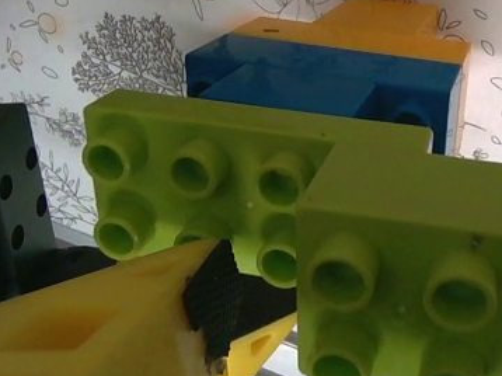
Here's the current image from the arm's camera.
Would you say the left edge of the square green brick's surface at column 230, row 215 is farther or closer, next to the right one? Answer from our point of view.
farther

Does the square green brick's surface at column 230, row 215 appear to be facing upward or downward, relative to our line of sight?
downward

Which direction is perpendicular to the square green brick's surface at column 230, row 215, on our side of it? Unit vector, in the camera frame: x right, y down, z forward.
x=-0.38, y=0.48, z=-0.79

